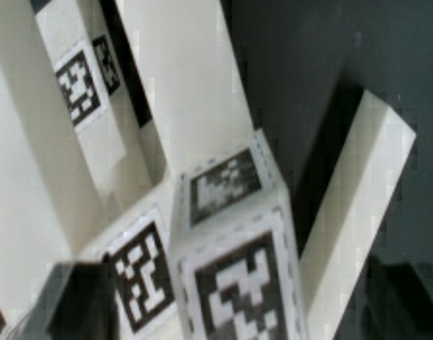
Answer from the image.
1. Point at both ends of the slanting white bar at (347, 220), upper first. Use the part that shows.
(391, 109) and (304, 328)
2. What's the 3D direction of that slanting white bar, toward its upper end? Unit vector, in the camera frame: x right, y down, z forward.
x=0.48, y=-0.83, z=-0.29
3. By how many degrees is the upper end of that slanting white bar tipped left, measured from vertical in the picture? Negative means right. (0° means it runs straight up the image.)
-22
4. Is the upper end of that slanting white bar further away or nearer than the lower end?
Nearer
